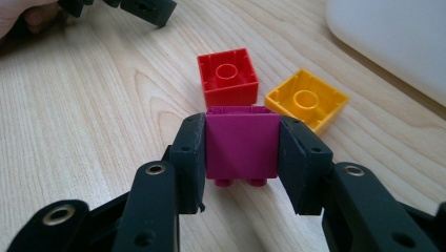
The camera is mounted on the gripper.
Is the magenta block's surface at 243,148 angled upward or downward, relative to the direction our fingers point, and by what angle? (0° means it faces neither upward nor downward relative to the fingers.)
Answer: Upward by 8°
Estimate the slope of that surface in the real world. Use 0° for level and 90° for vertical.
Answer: 43°
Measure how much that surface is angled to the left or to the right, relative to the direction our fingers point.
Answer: To the left by 2°
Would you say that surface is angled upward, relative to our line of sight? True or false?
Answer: False
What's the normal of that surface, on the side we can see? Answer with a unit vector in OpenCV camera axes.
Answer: (-0.02, 0.17, -0.98)
